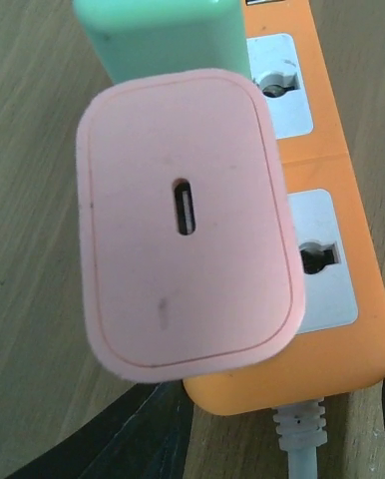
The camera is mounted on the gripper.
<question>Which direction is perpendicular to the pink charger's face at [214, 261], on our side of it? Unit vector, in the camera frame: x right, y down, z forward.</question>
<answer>[-0.17, -0.27, -0.95]</answer>
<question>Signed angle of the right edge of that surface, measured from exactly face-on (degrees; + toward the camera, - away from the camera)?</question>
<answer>7</answer>
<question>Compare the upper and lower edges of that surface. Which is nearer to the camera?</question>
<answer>The lower edge</answer>
